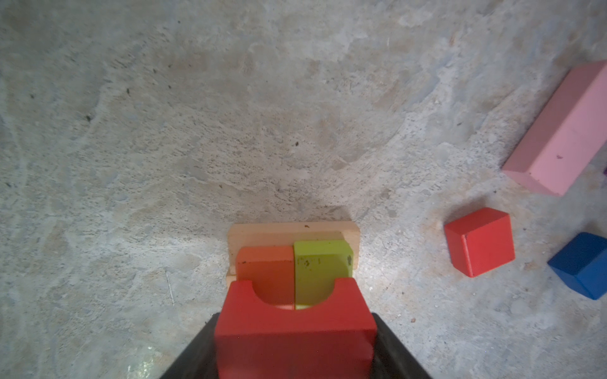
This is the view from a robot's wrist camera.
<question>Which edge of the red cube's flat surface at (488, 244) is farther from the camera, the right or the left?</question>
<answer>right</answer>
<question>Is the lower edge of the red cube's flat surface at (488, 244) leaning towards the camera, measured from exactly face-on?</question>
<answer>no</answer>
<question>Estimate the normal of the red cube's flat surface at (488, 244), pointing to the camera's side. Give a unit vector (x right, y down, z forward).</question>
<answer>[0.12, 0.21, -0.97]</answer>
